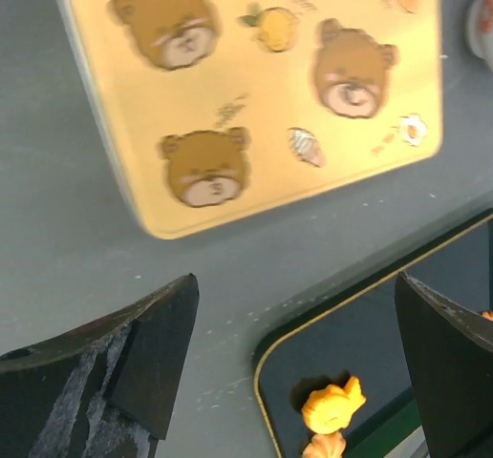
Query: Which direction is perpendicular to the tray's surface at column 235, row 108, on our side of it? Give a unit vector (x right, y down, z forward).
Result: (0.37, 0.22, -0.90)
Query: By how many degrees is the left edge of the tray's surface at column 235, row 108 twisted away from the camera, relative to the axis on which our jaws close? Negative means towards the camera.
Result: -30
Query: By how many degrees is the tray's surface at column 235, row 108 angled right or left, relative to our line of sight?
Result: Right by 20°
